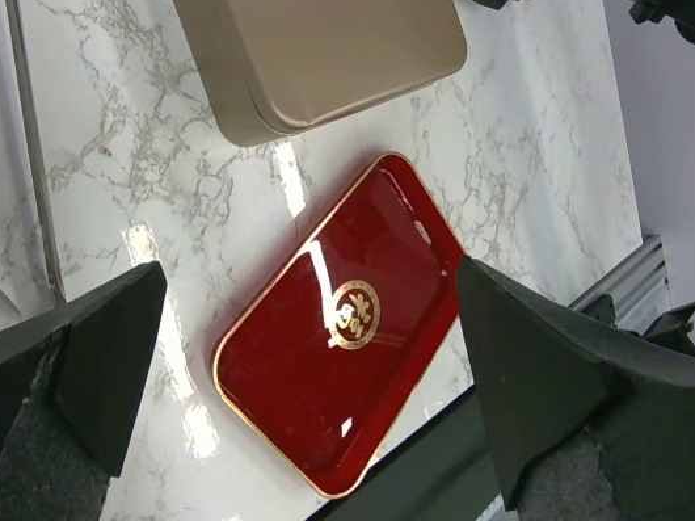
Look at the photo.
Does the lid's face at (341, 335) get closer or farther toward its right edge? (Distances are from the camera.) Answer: Farther.
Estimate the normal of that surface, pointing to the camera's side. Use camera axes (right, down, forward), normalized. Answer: [0.65, 0.05, -0.76]
